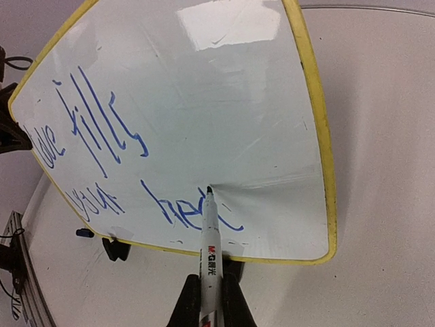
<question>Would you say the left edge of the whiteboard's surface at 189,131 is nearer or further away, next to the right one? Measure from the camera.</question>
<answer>Further away</answer>
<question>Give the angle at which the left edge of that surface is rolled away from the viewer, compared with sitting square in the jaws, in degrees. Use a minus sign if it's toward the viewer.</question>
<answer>21</answer>
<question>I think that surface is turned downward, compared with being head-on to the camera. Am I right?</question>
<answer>Yep</answer>
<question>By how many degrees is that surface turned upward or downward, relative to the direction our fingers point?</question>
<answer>12° downward</answer>
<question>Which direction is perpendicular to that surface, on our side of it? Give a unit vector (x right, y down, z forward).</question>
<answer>x=-0.34, y=0.58, z=-0.74</answer>
